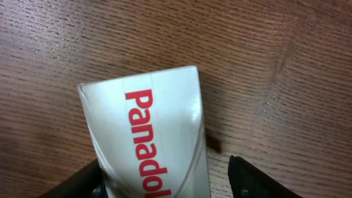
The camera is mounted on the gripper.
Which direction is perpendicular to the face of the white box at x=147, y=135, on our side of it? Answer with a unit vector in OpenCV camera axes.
(0.03, 0.14, -0.99)

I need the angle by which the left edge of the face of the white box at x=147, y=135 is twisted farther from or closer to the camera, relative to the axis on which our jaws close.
closer by 2°

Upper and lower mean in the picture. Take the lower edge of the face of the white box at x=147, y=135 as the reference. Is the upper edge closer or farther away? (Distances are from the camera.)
closer

